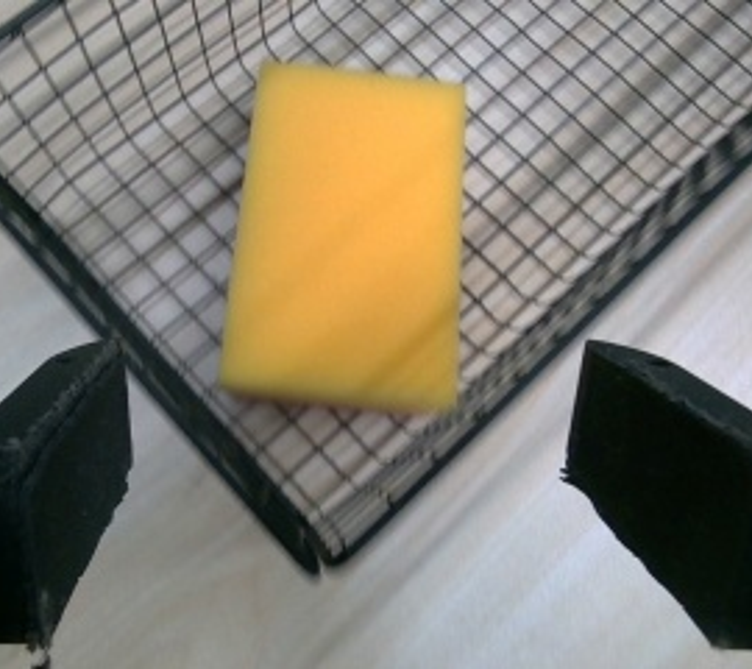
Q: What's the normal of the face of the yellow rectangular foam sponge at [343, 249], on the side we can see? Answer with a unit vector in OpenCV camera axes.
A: [0.15, -0.22, -0.96]
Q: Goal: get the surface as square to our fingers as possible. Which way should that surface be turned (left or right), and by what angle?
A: Turn it left by 1 degree
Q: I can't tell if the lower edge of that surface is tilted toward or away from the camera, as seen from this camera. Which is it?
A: Toward the camera
